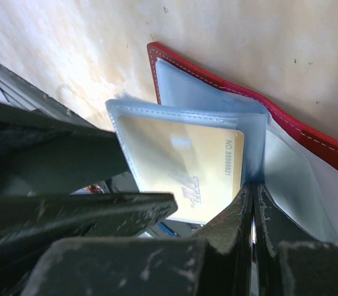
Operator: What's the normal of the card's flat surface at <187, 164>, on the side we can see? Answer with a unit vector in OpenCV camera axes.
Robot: [-0.29, 0.67, -0.69]
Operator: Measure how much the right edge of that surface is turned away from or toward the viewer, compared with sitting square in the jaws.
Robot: 3° toward
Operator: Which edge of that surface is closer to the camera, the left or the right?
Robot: right
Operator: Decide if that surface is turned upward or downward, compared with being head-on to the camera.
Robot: down
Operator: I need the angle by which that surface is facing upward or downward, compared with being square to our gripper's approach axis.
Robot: 8° up
